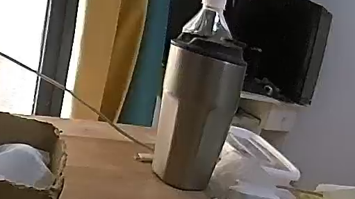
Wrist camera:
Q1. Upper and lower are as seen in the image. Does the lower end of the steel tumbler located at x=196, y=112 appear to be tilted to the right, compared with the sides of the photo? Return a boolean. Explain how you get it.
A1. Ends: lower x=178, y=189; upper x=210, y=34
Result: false

